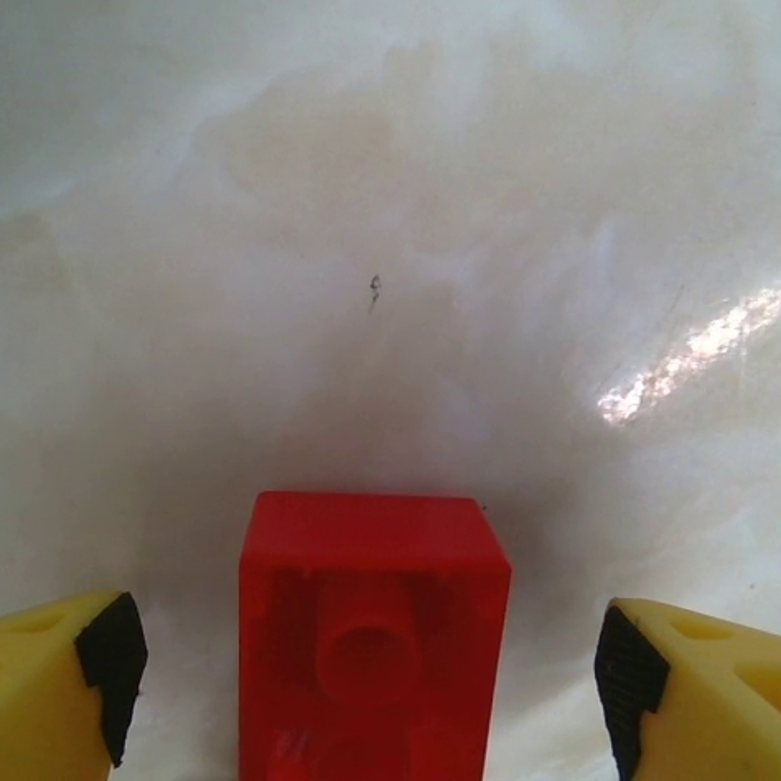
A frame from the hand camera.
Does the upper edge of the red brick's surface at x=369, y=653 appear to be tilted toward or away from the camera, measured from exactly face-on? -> Toward.
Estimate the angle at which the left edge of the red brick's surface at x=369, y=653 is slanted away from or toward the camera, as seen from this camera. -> Toward by 4°.
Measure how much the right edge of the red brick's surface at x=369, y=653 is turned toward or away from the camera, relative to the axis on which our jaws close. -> Away by 3°.
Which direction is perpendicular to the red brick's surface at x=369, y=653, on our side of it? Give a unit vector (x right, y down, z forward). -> (0.09, 0.23, -0.97)
